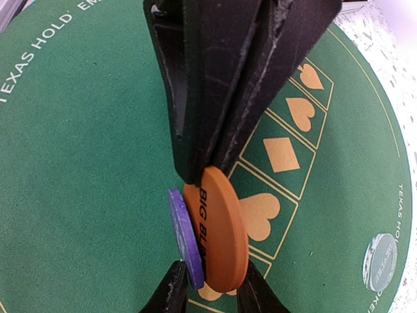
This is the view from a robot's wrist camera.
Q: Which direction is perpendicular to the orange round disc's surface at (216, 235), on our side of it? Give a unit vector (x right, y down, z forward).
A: x=-0.89, y=0.07, z=-0.45
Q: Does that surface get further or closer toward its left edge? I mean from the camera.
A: further
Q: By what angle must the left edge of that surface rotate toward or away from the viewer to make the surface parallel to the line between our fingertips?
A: turn it 62° toward the viewer
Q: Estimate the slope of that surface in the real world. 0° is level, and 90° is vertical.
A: 83°
